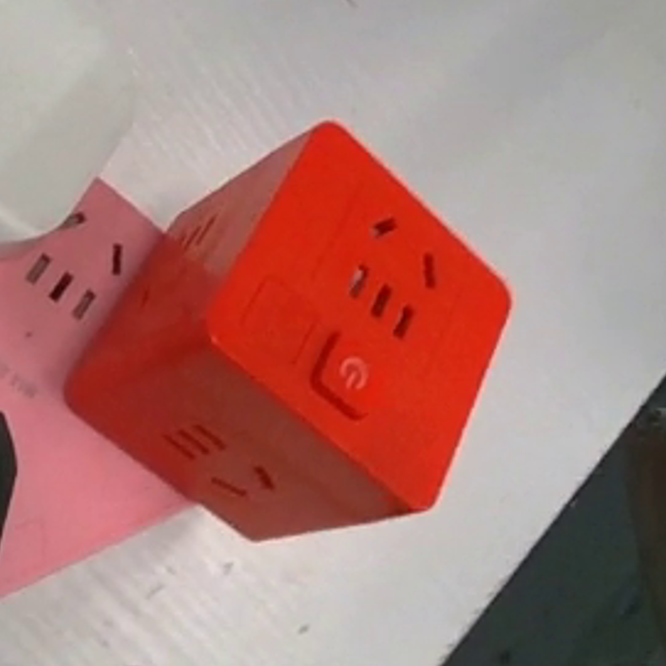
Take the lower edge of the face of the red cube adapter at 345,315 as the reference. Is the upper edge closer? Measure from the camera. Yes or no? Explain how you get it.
Normal (right, down, forward): x=0.48, y=-0.19, z=-0.86
Result: No

